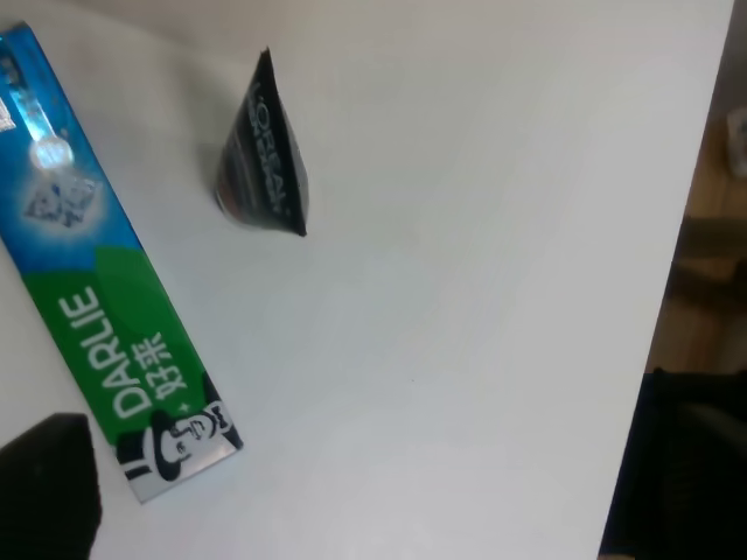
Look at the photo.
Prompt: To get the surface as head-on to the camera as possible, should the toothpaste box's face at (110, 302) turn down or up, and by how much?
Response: 0°.

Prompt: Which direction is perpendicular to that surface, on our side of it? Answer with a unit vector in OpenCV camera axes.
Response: x=0.27, y=-0.03, z=-0.96

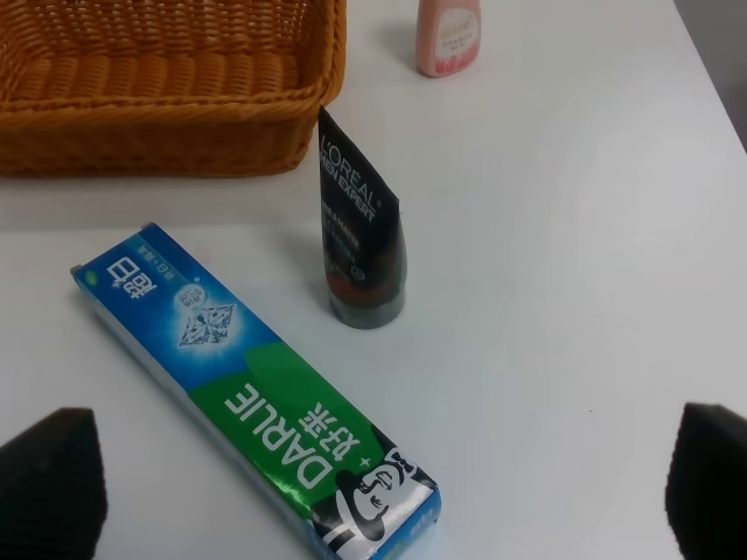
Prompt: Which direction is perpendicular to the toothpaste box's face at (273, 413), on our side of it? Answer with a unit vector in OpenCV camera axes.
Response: x=-0.01, y=-0.58, z=-0.81

